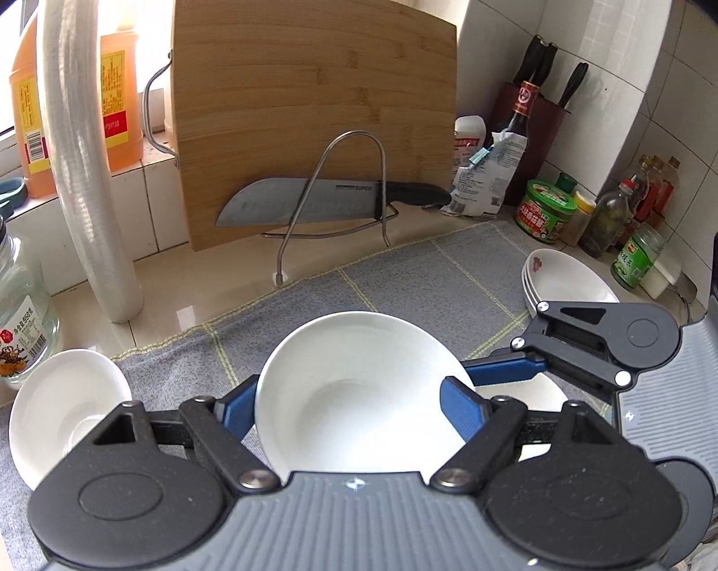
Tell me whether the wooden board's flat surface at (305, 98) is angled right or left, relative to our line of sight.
Right.
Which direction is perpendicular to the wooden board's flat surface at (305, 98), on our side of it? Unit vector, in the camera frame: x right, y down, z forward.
(0.63, 0.36, -0.68)
